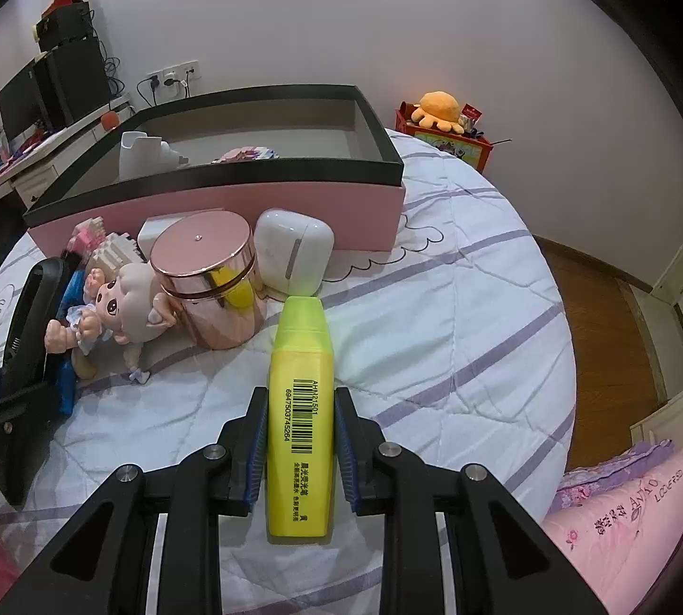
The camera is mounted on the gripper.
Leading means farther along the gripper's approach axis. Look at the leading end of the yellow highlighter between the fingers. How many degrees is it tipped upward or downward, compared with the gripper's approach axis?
48 degrees up
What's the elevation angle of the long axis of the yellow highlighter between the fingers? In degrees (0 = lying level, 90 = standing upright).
7 degrees
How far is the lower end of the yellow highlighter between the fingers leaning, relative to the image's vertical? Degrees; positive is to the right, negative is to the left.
-2
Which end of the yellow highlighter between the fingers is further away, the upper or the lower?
upper
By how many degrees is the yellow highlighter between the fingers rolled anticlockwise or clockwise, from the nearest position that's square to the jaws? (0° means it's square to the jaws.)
3 degrees clockwise
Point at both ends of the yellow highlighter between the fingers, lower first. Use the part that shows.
295,537 and 305,297
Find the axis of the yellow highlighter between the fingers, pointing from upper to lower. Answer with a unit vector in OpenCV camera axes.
x=0.03, y=0.86, z=-0.51
